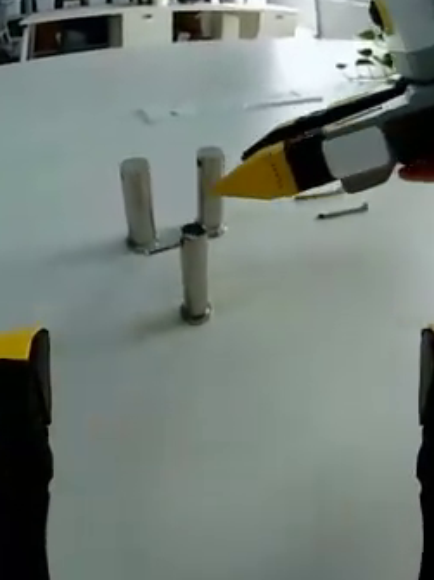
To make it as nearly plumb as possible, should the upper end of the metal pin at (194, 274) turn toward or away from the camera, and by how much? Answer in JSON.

{"turn": "toward", "degrees": 1}

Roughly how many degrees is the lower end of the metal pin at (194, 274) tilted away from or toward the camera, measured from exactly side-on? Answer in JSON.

{"direction": "away", "degrees": 45}

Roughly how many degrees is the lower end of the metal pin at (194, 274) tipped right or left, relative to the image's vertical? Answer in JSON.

{"direction": "right", "degrees": 2}

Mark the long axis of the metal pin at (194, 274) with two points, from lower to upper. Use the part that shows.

(196, 324) and (193, 224)

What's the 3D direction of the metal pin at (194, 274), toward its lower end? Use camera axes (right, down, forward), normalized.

[-0.02, 0.69, 0.73]

